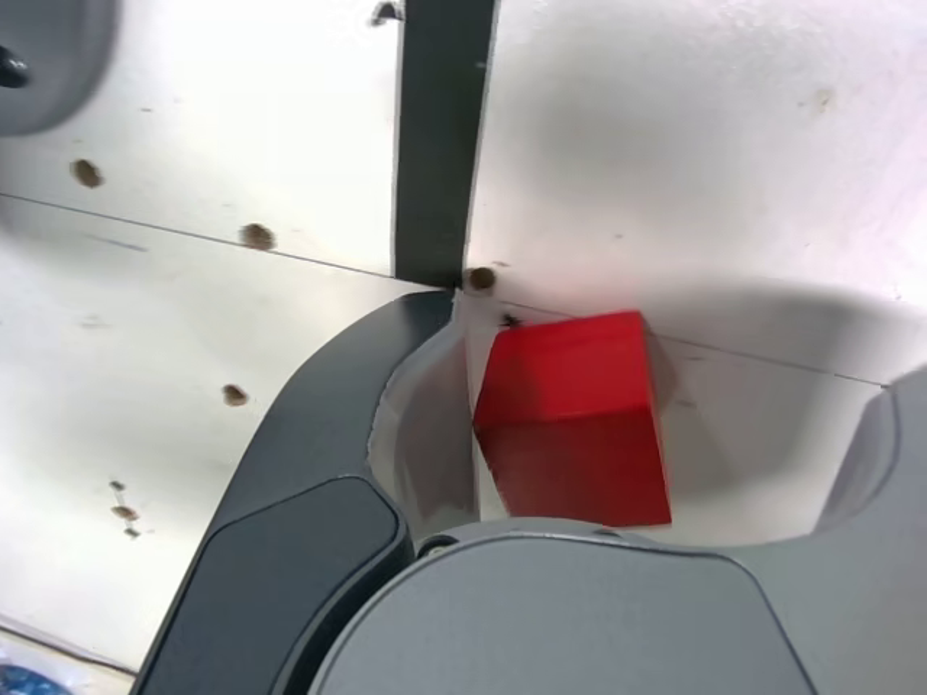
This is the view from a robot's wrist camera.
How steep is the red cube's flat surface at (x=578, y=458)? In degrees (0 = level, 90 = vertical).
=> 6°.
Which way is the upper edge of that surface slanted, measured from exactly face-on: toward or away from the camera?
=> Toward the camera.
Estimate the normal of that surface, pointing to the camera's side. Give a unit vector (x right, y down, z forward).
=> [-0.11, 0.55, -0.83]
